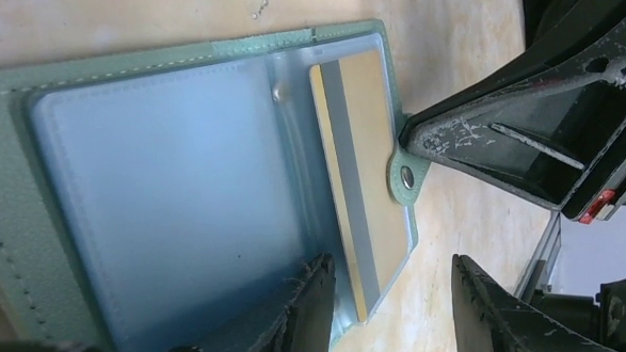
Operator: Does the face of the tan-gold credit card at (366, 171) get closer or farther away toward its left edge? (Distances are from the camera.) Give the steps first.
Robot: Normal (right, down, forward): (0.82, -0.03, -0.57)
Result: Closer
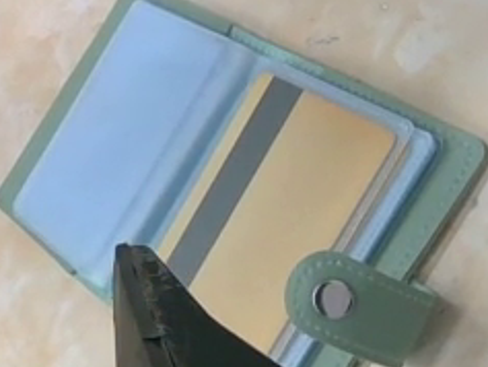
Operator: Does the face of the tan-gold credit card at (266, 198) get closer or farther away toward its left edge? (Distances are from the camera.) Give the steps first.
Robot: Normal (right, down, forward): (-0.53, -0.28, -0.80)
Result: Farther away
